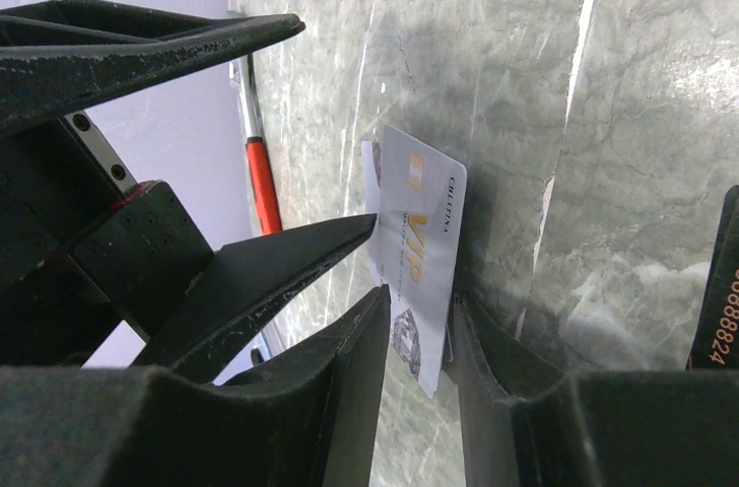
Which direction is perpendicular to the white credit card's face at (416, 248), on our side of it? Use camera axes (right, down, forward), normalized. [-0.90, 0.18, -0.39]
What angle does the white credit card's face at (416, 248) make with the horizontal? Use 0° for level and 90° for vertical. 2°
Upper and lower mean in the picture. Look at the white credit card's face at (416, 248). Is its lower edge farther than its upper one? yes
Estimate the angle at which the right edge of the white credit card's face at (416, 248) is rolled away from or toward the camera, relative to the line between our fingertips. 56° toward
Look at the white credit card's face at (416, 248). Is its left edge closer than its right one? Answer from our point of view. no
